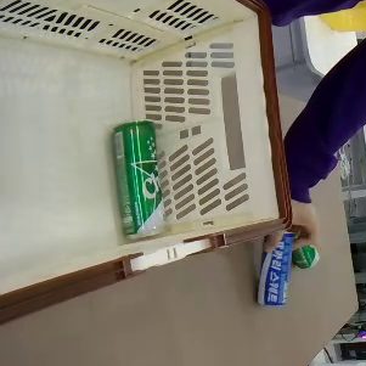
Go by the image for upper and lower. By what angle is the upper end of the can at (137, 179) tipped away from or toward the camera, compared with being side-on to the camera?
away by 5°
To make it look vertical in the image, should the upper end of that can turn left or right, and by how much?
turn it right by 7°
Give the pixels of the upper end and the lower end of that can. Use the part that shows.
(131, 122) and (146, 236)
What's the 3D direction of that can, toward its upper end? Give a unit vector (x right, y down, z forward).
x=-0.15, y=-0.99, z=0.06
